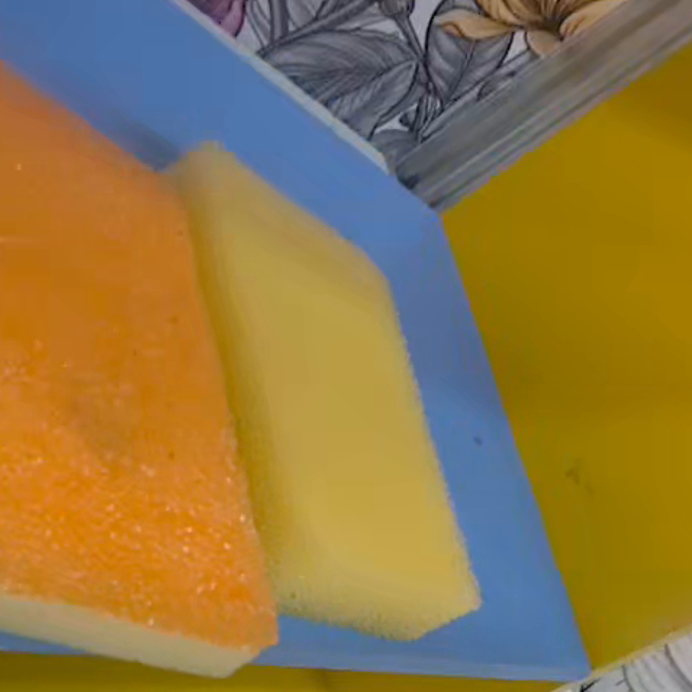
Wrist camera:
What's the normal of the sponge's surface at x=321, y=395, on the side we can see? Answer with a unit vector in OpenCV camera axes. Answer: (0.72, -0.48, -0.49)
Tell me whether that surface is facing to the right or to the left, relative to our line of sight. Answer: right
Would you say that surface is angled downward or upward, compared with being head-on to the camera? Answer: up
